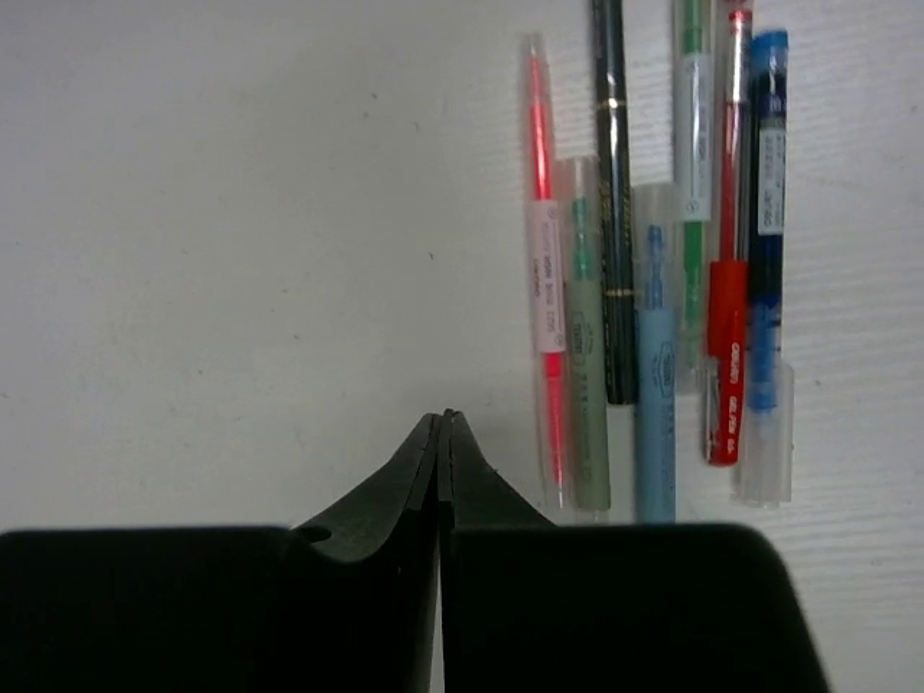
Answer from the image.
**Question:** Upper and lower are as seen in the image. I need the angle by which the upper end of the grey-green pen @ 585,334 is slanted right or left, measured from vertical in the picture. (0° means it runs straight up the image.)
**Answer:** left by 2°

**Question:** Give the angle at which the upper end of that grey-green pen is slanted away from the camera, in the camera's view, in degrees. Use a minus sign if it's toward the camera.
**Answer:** -4

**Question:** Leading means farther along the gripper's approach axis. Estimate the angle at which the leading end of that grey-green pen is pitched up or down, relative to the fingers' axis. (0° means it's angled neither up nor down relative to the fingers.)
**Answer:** up by 45°

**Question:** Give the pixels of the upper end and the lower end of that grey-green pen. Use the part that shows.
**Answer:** 577,157 and 592,510

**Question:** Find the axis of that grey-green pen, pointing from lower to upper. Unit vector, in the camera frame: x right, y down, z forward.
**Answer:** [-0.06, -1.00, -0.08]

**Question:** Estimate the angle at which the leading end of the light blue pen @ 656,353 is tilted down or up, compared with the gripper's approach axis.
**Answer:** up by 45°

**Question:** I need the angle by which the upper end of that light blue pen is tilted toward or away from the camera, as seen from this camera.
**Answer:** toward the camera by 6°

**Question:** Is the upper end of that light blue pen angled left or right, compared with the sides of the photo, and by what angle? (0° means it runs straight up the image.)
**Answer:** 0°

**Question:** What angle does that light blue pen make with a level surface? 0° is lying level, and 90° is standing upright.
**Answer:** 1°

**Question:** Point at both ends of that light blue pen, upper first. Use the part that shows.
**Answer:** 656,184 and 656,523

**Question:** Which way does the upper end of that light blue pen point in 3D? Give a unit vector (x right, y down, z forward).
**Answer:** [-0.03, -1.00, -0.09]

